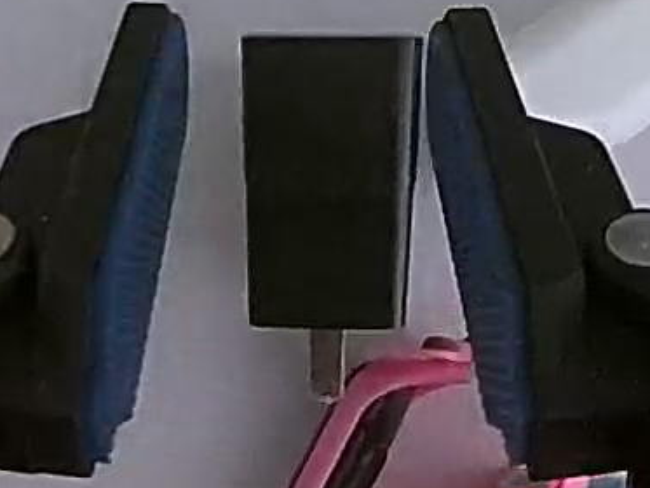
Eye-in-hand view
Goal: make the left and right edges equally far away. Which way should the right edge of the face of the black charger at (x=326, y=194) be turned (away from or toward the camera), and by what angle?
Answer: Turn it 1° away from the camera
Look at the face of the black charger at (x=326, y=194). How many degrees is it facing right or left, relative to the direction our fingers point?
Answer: 4° left
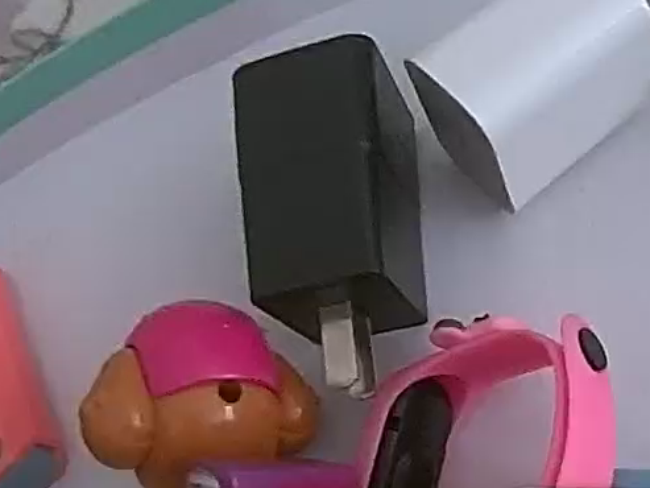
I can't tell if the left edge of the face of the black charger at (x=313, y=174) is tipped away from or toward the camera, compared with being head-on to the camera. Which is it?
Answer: Away from the camera
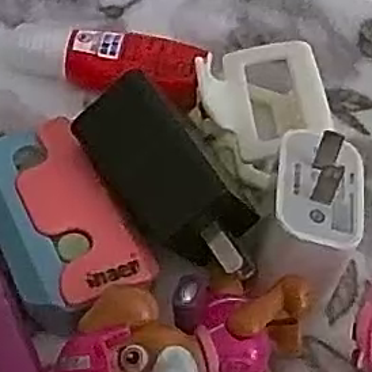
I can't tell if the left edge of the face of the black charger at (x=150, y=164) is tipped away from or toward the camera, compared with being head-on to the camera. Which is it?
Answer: Away from the camera
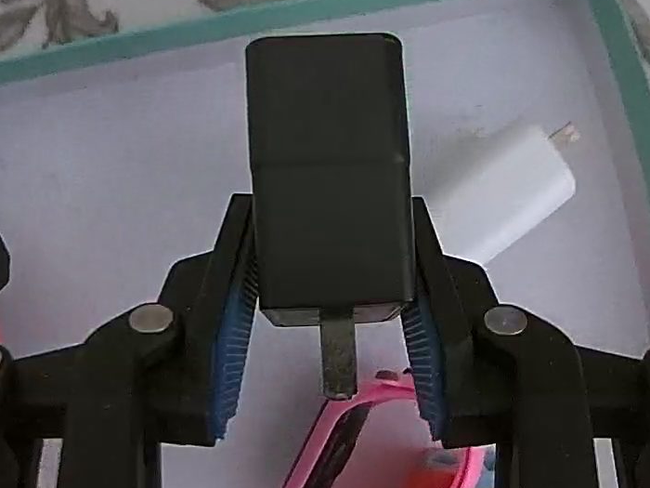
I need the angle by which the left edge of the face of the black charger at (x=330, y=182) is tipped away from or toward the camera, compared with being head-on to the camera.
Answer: 7° toward the camera
